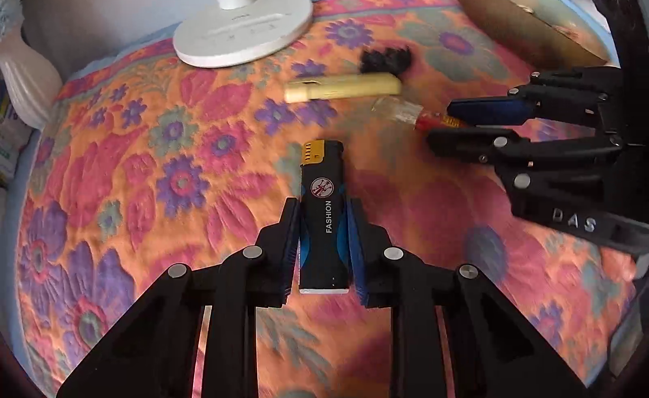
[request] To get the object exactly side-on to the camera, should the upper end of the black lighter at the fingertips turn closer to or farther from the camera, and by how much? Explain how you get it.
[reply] Ends: upper (319,139); lower (328,294)
Axis, lower to upper (right, down, forward): x=-0.05, y=-0.92, z=0.39
Result: Turn it closer to the camera by 21 deg.
